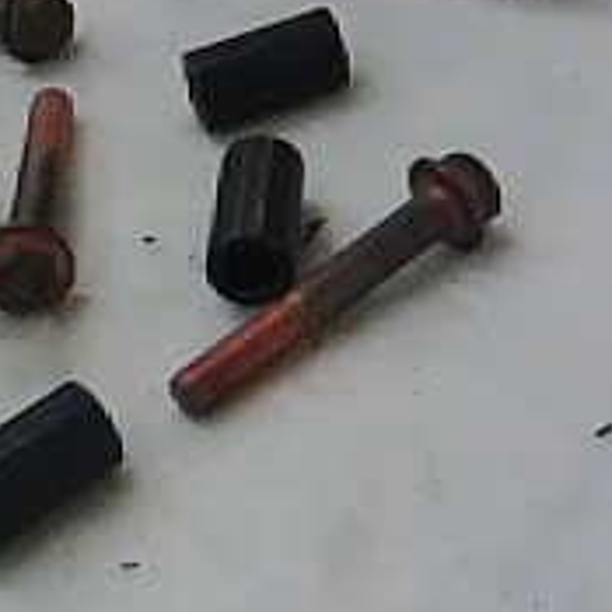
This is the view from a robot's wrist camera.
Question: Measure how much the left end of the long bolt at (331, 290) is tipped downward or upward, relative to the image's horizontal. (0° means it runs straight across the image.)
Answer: downward by 37°

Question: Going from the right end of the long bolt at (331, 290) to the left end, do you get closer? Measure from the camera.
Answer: yes

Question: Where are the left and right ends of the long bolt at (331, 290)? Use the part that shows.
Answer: (179, 406) and (488, 170)

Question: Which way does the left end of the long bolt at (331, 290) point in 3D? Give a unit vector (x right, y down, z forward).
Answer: x=-0.74, y=0.56, z=-0.38

